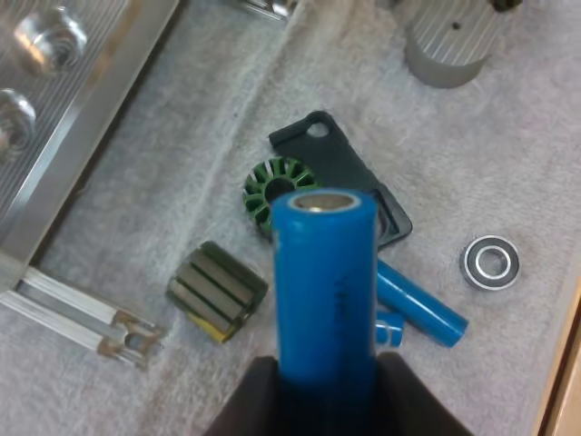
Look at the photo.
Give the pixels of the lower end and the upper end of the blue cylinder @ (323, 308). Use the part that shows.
(328, 435) and (319, 189)
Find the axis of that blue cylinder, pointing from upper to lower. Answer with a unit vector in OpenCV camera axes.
(0.05, 0.97, 0.24)
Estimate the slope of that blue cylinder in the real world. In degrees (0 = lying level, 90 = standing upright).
27 deg
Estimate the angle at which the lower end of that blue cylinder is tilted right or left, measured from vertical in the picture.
2 deg right
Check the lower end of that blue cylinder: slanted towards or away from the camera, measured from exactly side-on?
Away
